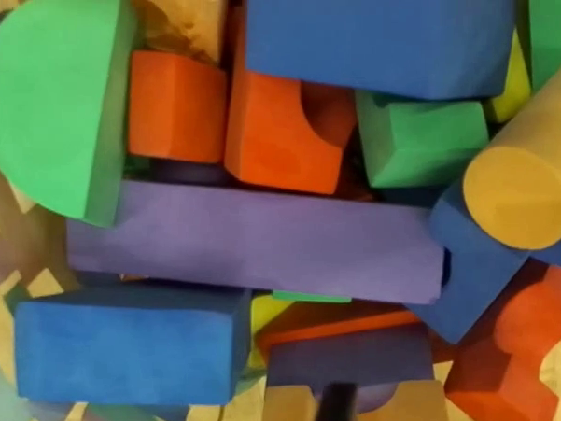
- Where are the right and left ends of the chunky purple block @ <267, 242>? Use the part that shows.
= <443, 262> and <67, 220>
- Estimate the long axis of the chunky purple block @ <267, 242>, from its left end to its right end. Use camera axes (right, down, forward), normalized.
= x=0.97, y=0.09, z=-0.24
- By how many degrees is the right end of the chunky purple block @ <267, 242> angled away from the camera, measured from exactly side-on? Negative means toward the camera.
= -16
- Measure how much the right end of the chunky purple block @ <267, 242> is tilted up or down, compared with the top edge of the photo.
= 6° down.
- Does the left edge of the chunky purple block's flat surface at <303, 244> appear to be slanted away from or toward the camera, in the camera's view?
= Away.
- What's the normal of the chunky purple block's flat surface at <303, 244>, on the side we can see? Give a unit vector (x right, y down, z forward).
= x=-0.25, y=-0.05, z=-0.97
